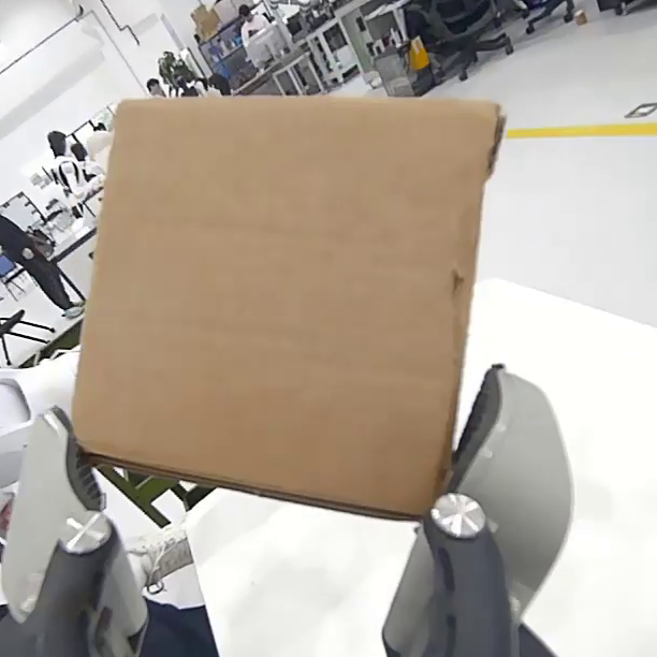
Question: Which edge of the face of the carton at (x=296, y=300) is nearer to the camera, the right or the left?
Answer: the right edge

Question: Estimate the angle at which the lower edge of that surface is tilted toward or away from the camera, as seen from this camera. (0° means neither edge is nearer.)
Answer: toward the camera by 11°

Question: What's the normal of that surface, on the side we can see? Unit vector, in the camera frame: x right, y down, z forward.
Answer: [-0.09, -0.13, -0.99]

